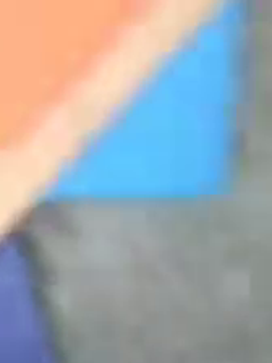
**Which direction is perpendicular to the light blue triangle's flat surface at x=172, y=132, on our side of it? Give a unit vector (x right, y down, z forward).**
x=0.34, y=0.06, z=-0.94

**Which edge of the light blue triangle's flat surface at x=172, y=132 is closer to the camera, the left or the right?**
left

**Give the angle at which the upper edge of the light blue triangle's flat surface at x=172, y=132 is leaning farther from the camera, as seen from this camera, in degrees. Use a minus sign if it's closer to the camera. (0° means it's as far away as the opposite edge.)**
0

